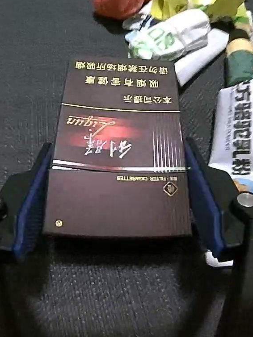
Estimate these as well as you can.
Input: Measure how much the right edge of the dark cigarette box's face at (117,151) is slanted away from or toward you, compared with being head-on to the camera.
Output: 4° away from me
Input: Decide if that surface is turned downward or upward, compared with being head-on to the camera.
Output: upward
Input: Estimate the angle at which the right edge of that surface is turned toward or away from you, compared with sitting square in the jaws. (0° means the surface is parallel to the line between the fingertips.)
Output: 3° away from me
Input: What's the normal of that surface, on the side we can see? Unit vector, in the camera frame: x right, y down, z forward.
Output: (0.10, -0.33, -0.94)
